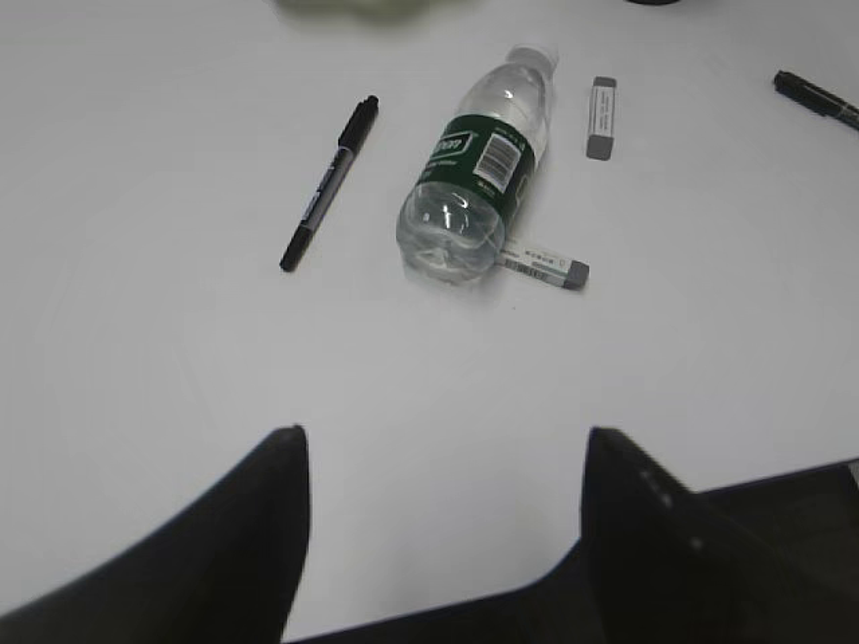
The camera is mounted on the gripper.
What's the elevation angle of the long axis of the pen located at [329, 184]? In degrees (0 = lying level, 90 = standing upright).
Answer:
2°
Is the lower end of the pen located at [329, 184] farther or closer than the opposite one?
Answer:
Closer
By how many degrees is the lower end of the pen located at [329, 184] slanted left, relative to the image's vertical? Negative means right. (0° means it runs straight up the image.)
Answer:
27
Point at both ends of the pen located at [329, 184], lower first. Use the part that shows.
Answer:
[285, 271] and [374, 96]
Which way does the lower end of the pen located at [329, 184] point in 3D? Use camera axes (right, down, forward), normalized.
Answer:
x=-0.32, y=0.85, z=-0.41
